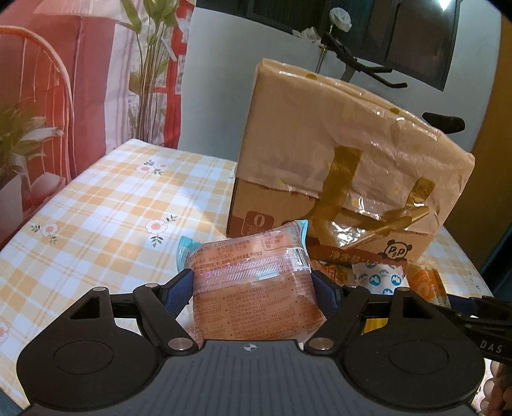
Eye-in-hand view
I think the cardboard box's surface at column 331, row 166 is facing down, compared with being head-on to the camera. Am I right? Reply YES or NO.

YES

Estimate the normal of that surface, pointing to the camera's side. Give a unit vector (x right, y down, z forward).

(-0.14, 0.54, -0.83)

